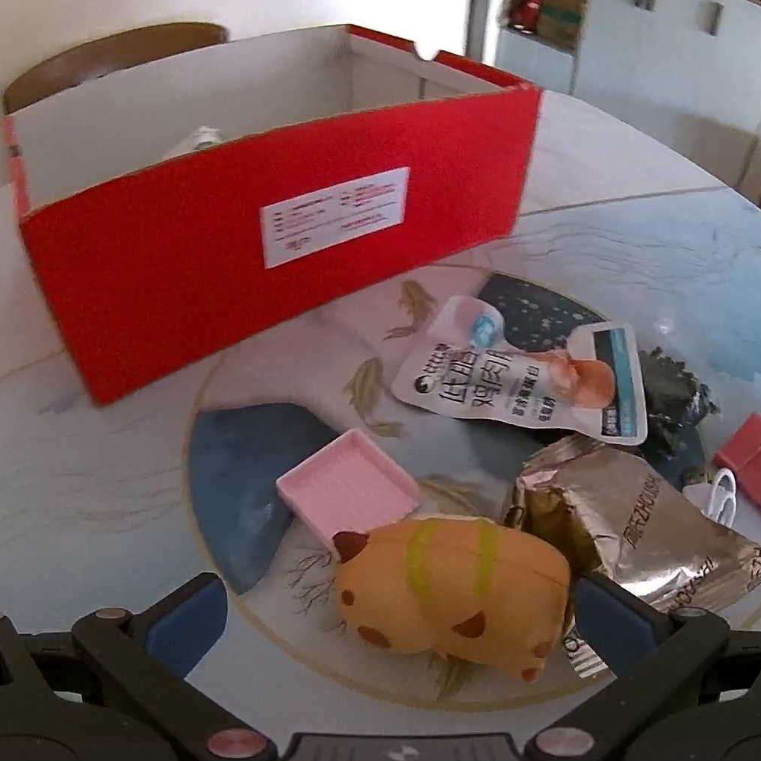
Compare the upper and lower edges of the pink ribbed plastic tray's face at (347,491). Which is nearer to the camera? lower
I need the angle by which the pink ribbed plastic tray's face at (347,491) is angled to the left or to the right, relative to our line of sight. right by 6°
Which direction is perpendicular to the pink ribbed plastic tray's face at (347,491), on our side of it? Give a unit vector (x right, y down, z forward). x=0.15, y=-0.65, z=-0.74
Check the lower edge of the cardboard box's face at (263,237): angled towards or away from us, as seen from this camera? away
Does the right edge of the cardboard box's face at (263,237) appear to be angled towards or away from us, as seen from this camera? away
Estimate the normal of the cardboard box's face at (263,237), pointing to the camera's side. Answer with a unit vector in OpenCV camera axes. x=0.57, y=0.64, z=-0.51
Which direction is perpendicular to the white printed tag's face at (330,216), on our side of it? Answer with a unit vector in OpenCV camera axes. x=0.57, y=0.65, z=-0.51
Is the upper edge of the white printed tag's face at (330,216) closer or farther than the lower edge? closer
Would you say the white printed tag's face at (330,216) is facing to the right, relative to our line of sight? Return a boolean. true
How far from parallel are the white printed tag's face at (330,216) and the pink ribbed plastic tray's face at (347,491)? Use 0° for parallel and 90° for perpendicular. 88°
